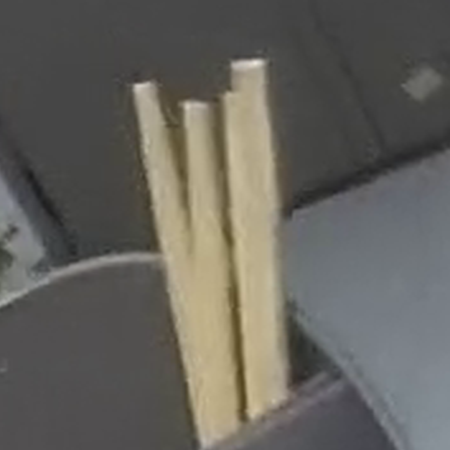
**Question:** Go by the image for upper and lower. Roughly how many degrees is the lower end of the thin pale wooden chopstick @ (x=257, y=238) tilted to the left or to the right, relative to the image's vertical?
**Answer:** to the right by 3°

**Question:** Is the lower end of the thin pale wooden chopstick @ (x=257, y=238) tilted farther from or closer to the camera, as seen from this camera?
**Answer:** farther from the camera

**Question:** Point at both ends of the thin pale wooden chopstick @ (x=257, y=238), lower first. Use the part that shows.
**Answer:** (x=266, y=417) and (x=244, y=59)

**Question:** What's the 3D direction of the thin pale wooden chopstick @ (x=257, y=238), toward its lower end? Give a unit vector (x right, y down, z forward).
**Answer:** x=0.06, y=0.98, z=0.20

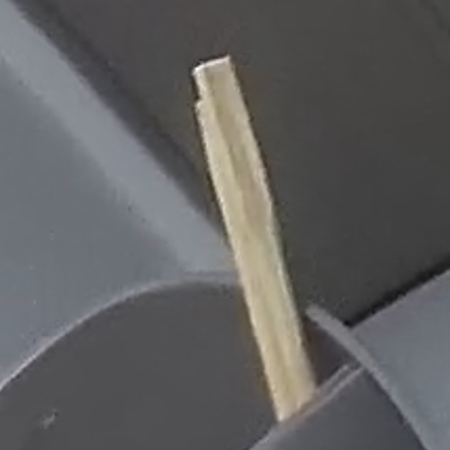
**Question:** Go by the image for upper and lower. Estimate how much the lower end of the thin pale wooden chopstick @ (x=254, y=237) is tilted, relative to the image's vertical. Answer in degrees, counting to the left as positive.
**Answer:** -14

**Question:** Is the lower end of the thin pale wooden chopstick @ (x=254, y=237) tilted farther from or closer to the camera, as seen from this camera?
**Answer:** farther from the camera

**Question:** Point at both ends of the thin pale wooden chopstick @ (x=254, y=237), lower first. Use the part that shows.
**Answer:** (x=299, y=415) and (x=209, y=61)

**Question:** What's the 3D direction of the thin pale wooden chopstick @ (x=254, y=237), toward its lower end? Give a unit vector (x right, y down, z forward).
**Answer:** x=0.25, y=0.96, z=0.14

